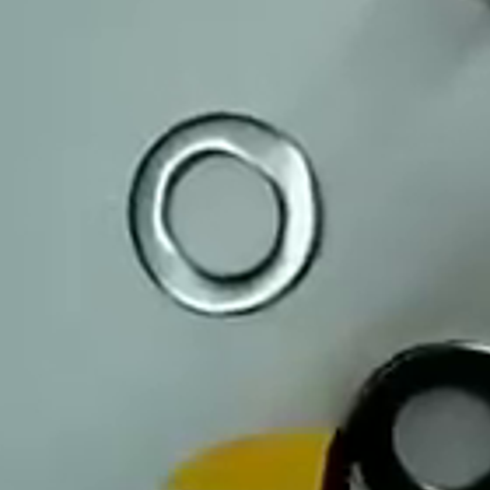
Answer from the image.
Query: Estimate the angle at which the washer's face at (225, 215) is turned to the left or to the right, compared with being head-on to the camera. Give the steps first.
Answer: Normal (right, down, forward): (-0.26, 0.08, -0.96)
Result: left by 16 degrees
